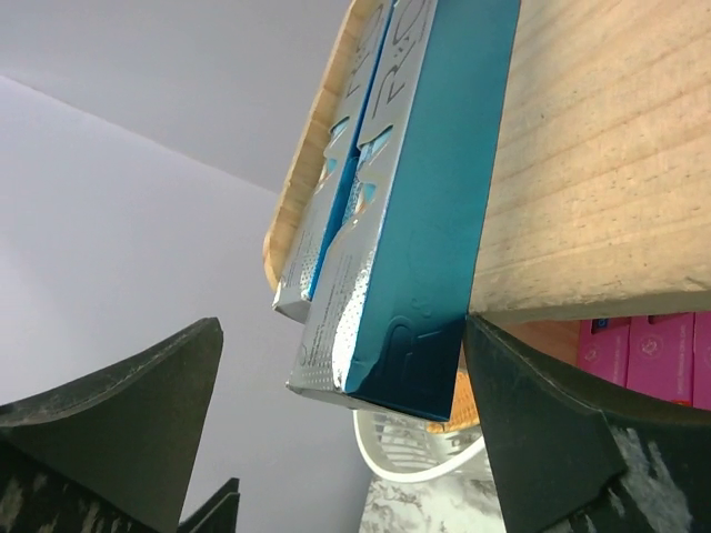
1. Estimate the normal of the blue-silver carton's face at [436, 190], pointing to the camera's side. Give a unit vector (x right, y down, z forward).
x=0.45, y=-0.17, z=-0.88
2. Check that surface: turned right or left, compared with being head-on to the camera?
right
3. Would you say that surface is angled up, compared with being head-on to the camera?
yes
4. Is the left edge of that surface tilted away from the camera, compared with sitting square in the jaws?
no
